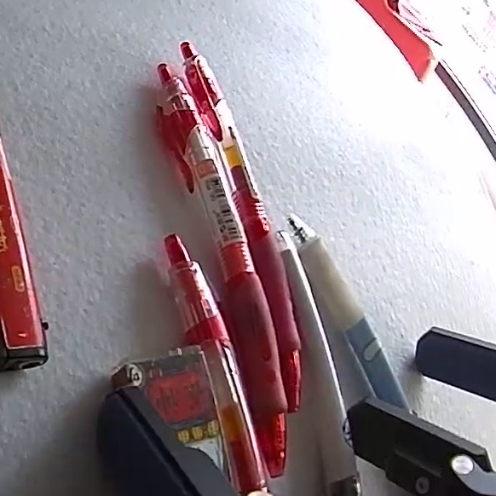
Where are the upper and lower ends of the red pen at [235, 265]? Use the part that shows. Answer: [157, 65] and [275, 475]
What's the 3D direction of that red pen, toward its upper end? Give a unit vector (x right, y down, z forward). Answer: x=-0.31, y=-0.86, z=0.40
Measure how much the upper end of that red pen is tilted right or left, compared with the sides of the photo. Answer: 16 degrees left.
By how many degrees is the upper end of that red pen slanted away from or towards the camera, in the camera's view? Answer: 26 degrees away from the camera.
